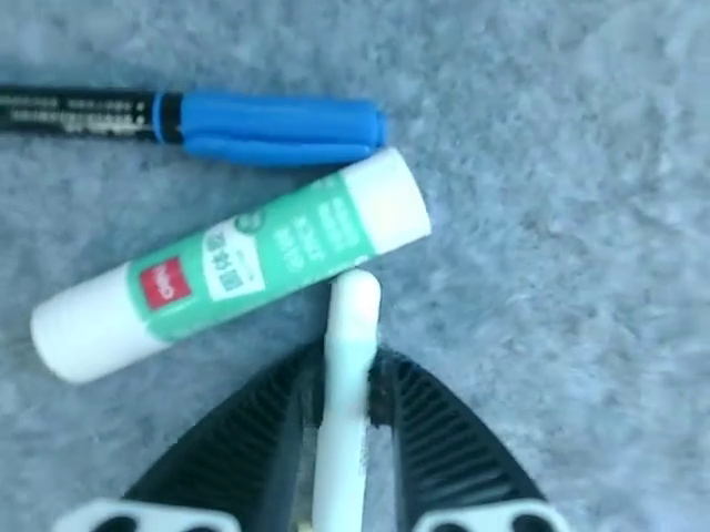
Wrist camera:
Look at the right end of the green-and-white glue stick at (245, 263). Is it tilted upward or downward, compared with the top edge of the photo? Up.
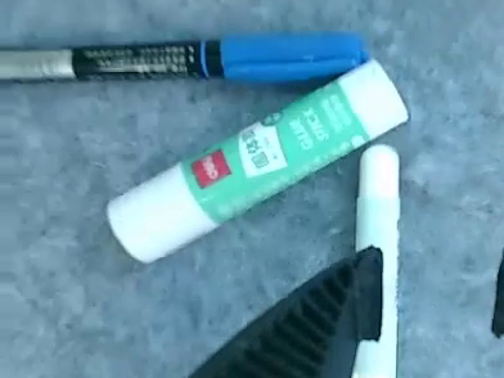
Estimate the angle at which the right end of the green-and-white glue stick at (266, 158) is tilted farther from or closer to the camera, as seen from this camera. 6° closer.
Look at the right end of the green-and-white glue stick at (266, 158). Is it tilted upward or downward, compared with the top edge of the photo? Up.
